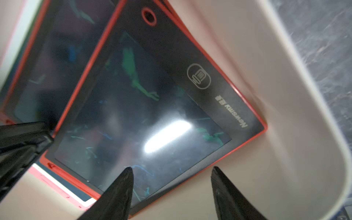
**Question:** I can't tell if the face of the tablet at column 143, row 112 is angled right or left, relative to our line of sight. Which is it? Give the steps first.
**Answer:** Normal (right, down, forward): x=-0.10, y=0.40, z=-0.91
Result: left

